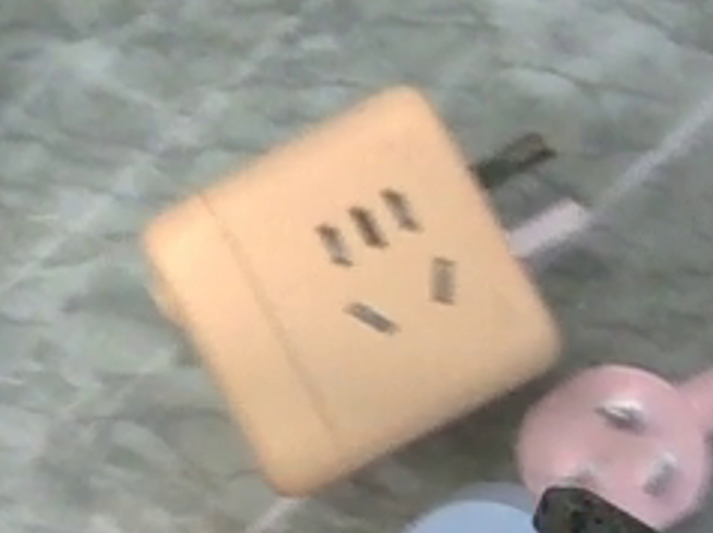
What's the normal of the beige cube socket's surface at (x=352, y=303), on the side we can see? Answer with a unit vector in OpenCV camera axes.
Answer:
[0.04, -0.12, -0.99]
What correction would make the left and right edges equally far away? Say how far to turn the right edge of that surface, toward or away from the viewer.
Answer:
Turn it 2 deg toward the viewer
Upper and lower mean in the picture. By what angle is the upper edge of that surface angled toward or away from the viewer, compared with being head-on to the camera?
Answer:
5 deg away
